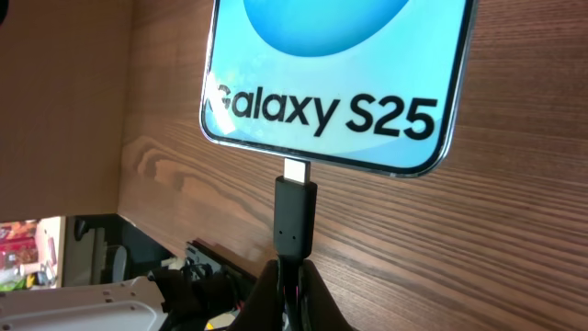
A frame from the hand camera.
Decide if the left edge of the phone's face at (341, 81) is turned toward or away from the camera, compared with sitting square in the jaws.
Away
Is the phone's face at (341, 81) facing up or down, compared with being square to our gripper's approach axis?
Up
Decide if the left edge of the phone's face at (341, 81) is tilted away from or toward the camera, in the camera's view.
Away
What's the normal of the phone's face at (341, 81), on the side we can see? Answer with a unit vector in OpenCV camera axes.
(-0.47, 0.00, -0.88)
